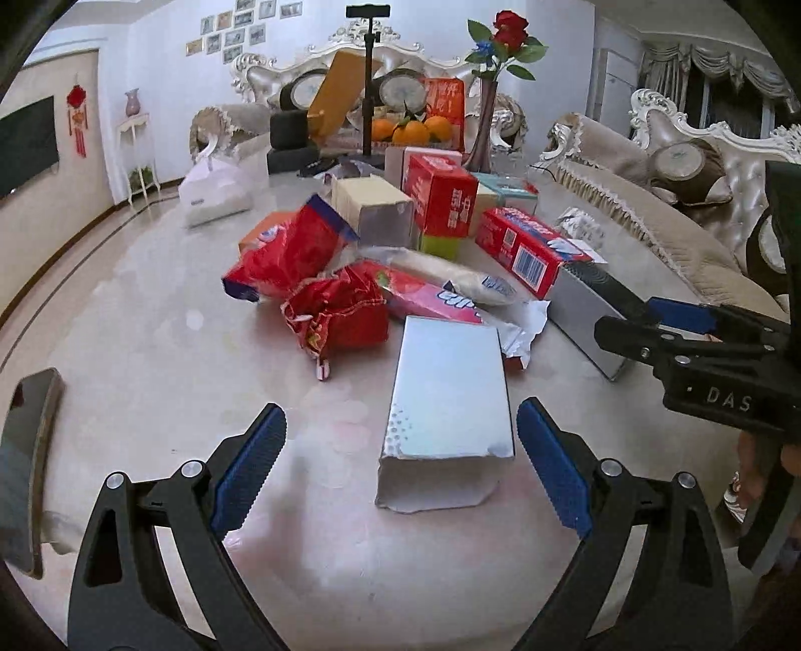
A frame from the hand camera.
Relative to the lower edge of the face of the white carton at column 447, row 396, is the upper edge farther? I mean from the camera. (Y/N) Y
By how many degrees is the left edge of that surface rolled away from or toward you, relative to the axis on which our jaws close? 2° toward me.
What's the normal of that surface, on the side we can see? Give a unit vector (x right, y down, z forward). x=0.04, y=-0.77, z=-0.64
